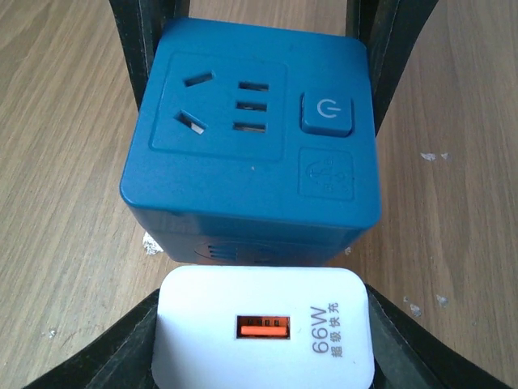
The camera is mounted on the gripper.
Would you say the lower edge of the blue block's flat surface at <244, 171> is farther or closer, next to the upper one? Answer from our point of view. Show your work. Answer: Normal (right, down, forward): (0.07, -0.41, -0.91)
Result: closer
